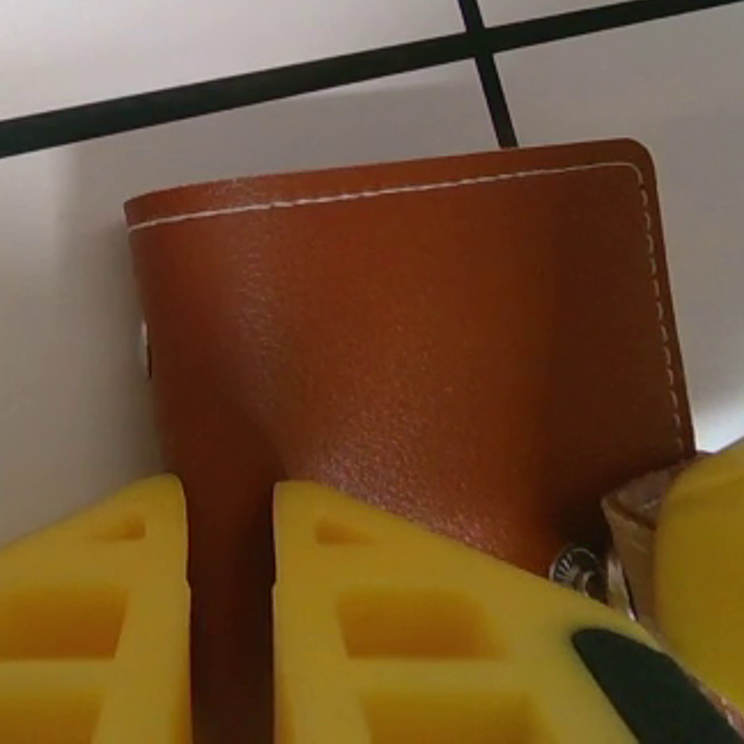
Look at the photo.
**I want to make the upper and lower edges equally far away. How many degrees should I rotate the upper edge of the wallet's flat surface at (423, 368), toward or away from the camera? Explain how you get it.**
Normal (right, down, forward): (0.56, 0.08, -0.83)
Result: Turn it 5 degrees away from the camera

